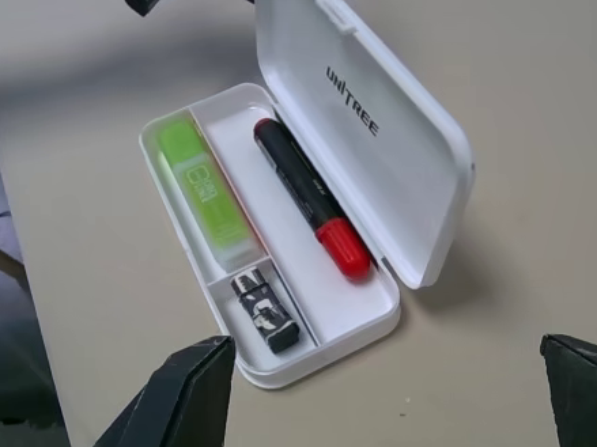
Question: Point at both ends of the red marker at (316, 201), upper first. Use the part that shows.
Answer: (263, 118) and (365, 278)

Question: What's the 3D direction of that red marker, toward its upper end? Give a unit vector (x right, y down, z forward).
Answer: [-0.41, -0.67, 0.62]

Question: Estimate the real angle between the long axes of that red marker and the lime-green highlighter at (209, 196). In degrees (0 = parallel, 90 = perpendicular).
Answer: 0 degrees

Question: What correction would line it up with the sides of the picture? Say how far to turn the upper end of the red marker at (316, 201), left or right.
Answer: turn it 33 degrees right

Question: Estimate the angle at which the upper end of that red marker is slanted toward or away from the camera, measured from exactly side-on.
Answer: 40 degrees away

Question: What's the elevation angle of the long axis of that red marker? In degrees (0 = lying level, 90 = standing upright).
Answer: 1 degree

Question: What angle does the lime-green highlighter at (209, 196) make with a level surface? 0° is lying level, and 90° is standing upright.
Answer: 1 degree

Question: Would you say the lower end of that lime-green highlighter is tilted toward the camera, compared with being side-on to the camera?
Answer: yes

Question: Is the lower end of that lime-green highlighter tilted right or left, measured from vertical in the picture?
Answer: right

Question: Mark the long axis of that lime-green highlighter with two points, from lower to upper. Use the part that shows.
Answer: (244, 266) and (171, 121)

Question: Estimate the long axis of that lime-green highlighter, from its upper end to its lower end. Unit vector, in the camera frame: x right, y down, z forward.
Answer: [0.40, 0.67, -0.62]

